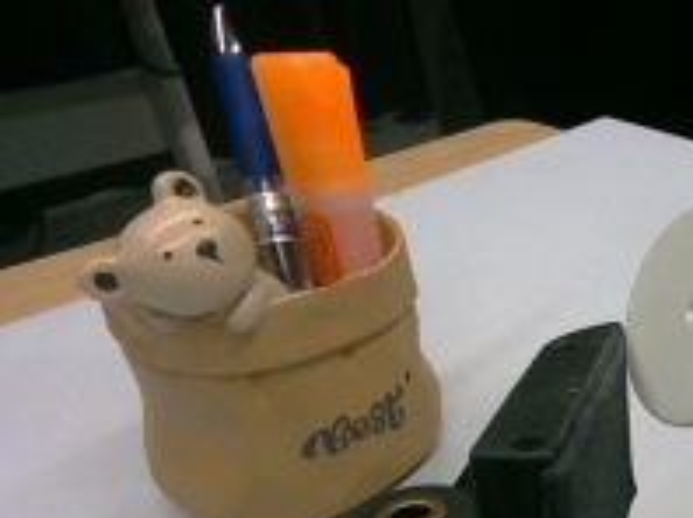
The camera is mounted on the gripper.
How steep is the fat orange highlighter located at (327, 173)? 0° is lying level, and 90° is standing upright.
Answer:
74 deg
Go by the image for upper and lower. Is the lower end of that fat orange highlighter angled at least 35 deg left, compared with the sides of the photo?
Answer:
no
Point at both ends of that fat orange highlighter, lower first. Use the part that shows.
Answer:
(352, 281) and (299, 53)
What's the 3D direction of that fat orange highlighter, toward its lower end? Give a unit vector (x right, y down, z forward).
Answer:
x=0.17, y=0.97, z=0.15
